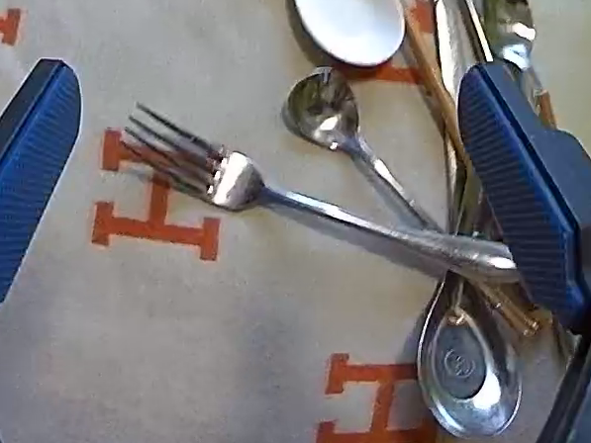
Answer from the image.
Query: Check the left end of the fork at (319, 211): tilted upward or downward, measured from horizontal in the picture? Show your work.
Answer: Ends: left (121, 135); right (523, 266)
Result: upward
